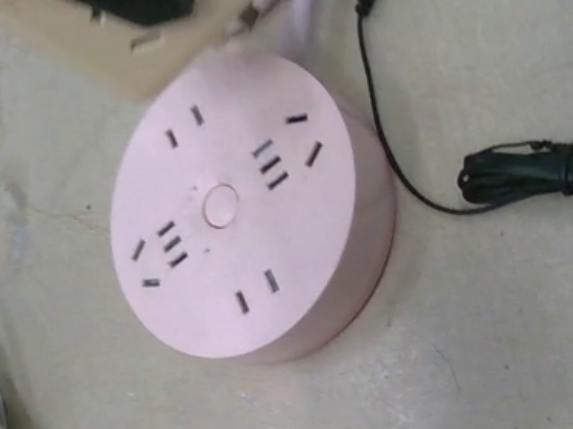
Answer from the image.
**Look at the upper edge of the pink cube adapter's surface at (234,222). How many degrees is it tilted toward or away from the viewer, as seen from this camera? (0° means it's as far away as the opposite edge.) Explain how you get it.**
Normal (right, down, forward): [-0.54, -0.23, -0.81]
Result: 15 deg away

